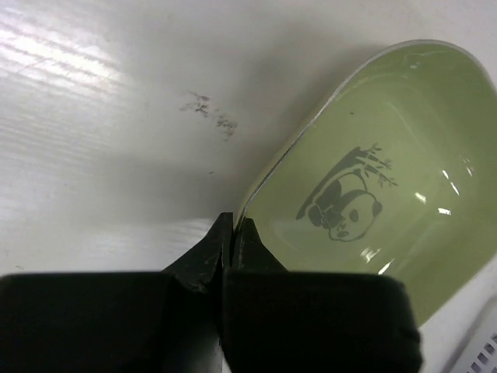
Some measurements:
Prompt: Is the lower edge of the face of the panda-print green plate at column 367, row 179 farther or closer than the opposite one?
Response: Farther

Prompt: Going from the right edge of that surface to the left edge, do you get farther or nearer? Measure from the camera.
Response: Nearer

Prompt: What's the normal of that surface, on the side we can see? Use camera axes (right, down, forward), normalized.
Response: x=0.25, y=0.33, z=-0.91

